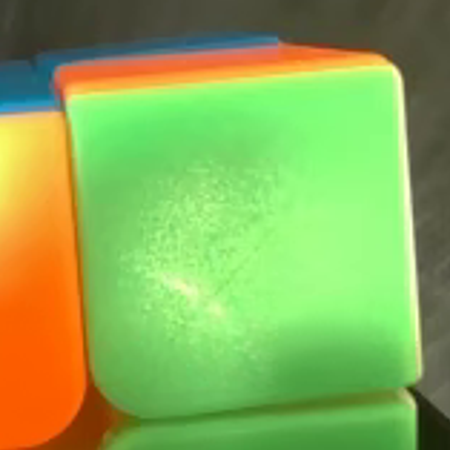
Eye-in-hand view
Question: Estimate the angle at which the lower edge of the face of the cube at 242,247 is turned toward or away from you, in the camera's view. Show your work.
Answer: Normal (right, down, forward): x=0.25, y=0.15, z=-0.96
Result: 10 degrees away

